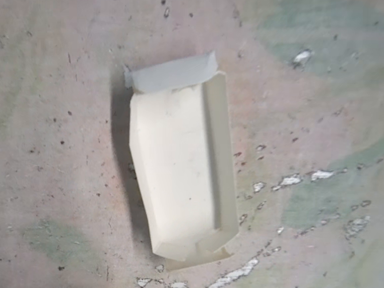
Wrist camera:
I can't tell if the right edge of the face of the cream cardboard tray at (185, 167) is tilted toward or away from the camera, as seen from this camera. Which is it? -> Away.
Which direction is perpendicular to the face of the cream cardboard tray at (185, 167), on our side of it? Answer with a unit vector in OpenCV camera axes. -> x=0.16, y=0.02, z=-0.99
